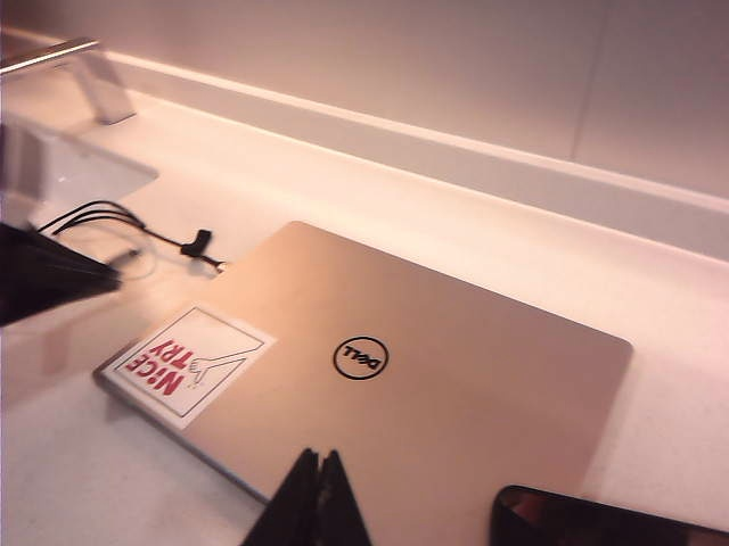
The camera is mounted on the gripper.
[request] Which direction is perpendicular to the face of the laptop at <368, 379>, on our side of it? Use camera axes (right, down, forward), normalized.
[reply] x=-0.06, y=-0.76, z=-0.65
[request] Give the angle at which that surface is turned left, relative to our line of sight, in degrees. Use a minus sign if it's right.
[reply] 4
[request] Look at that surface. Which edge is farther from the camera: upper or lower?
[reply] the upper edge
